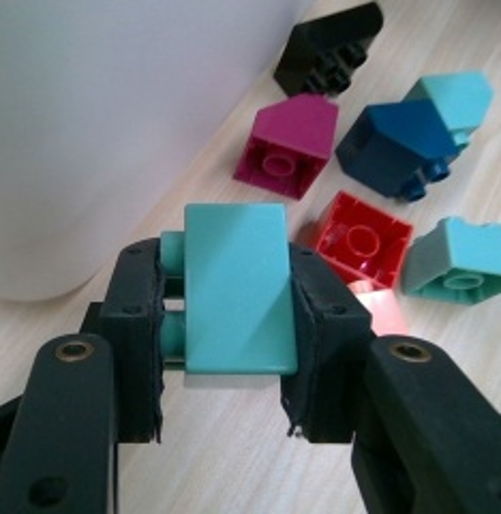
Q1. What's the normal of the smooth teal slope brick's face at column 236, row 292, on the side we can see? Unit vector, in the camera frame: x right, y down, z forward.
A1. [0.08, -0.38, -0.92]

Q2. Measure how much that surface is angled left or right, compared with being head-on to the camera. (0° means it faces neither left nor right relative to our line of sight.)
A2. 3° right

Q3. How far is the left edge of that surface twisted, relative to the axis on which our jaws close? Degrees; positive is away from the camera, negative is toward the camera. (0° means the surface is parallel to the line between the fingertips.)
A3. 4

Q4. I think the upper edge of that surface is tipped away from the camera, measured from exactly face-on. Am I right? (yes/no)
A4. Yes

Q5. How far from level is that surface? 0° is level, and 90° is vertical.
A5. 10°

